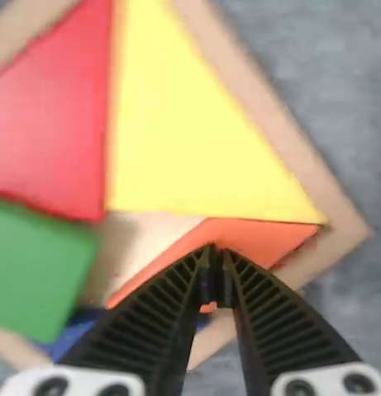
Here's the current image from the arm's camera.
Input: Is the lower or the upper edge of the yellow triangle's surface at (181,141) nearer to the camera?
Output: upper
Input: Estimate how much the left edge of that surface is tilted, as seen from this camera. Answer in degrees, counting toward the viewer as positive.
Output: -5
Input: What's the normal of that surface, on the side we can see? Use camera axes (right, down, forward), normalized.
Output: (-0.06, 0.30, -0.95)
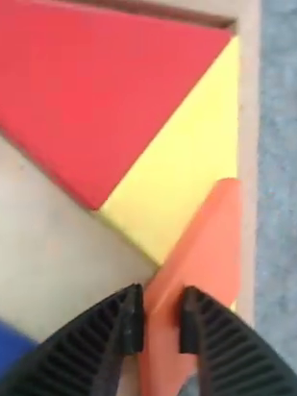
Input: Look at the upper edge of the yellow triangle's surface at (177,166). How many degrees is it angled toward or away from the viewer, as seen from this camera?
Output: toward by 5°
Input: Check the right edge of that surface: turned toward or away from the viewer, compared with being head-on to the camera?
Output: away
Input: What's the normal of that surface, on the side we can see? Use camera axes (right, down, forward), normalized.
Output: (0.57, 0.13, -0.81)
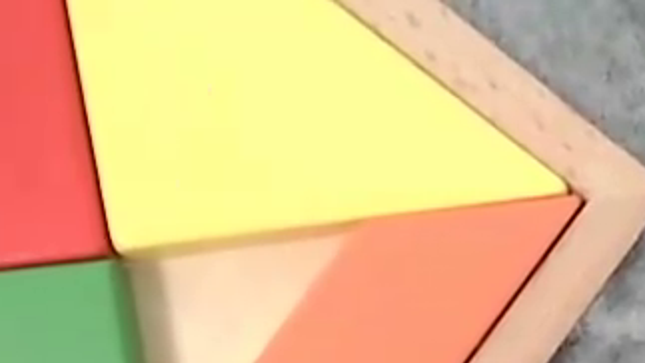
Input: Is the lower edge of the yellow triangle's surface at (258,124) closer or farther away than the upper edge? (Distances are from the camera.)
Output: closer
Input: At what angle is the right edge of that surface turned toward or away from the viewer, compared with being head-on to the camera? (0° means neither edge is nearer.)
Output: toward by 8°
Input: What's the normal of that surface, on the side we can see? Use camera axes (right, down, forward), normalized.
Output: (-0.07, -0.28, -0.96)
